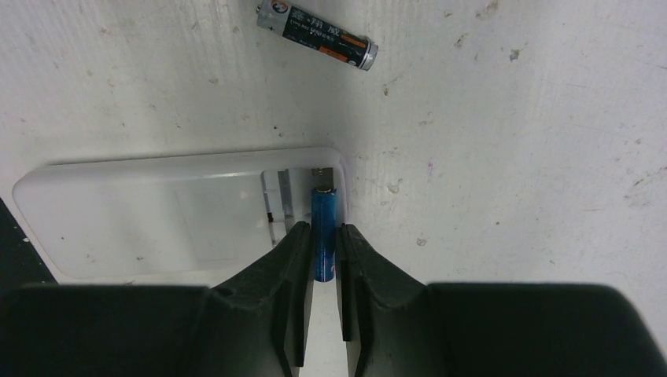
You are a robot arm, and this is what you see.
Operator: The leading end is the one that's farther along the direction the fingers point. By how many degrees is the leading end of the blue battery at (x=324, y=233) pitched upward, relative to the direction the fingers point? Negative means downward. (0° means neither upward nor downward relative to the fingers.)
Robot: 63
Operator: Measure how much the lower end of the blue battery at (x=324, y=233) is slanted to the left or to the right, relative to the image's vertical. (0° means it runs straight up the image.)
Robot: 2 degrees right
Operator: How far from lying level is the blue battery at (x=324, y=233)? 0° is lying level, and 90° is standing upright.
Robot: 8 degrees
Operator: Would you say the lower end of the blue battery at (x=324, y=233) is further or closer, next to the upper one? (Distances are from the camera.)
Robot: Further
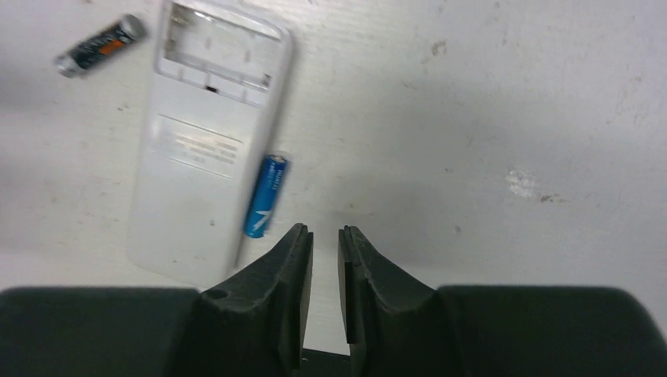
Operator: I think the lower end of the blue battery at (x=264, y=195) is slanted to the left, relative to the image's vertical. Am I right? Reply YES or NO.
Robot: YES
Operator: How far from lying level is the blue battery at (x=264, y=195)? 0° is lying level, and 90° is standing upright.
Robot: 6 degrees
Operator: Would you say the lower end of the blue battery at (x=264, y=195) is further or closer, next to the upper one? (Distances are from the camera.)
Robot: Further
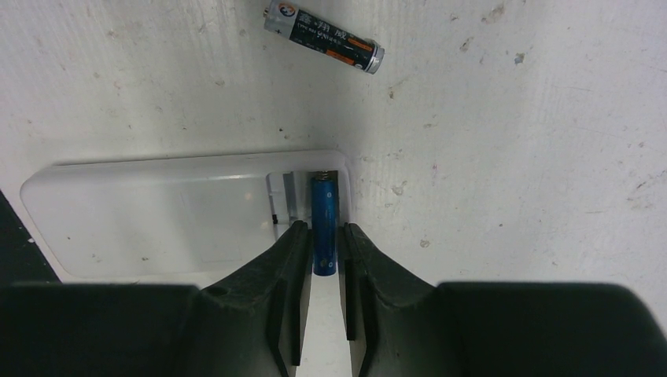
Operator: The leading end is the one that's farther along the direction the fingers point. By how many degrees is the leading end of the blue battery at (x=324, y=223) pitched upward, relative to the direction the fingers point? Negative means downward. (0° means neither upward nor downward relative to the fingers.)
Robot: 56
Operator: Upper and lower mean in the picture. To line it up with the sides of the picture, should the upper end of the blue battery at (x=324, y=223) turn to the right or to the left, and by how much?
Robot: Turn it 1 degree right
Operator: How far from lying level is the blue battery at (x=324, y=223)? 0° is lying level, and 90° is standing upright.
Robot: 15 degrees
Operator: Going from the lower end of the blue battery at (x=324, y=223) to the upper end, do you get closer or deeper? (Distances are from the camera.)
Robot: Closer
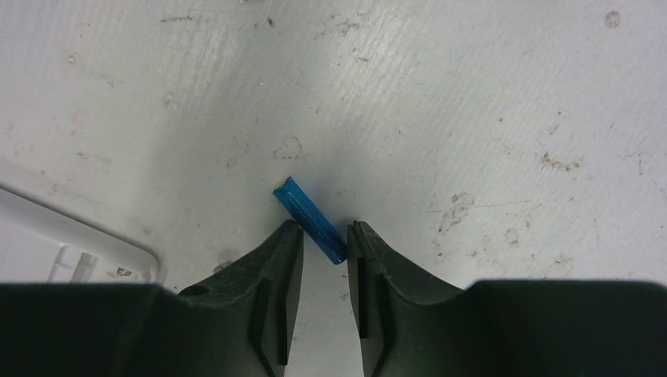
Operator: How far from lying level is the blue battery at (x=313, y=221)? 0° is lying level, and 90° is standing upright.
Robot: 3 degrees
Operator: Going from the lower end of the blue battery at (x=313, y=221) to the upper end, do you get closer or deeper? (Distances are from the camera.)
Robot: Closer
